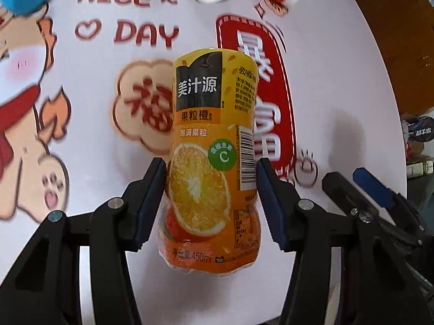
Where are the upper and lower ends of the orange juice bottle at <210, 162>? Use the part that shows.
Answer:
<213, 48> and <207, 273>
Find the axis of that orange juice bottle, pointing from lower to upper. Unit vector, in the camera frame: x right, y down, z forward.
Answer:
x=0.02, y=-1.00, z=0.06
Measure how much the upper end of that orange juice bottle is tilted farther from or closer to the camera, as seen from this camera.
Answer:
farther by 5 degrees
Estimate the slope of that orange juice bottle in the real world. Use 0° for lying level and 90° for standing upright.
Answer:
1 degree
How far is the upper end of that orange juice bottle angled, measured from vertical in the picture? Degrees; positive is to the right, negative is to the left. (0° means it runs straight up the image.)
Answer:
1
